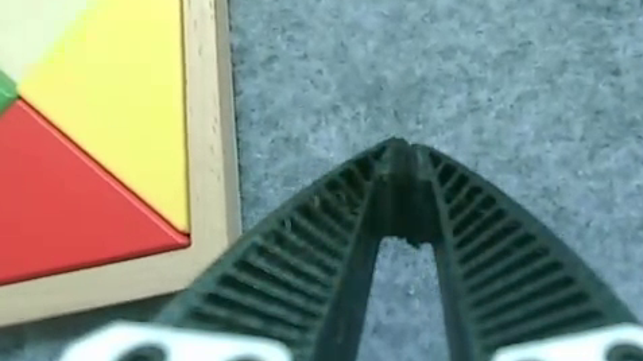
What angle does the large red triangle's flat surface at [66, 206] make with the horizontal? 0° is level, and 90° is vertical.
1 degree.

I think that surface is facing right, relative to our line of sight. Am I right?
No.

